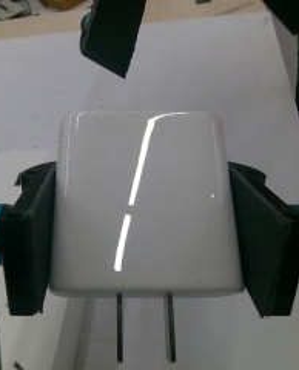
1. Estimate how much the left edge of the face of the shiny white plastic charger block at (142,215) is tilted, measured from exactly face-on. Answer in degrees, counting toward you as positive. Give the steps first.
Normal (right, down, forward): x=0.08, y=-0.35, z=-0.94
Result: 3
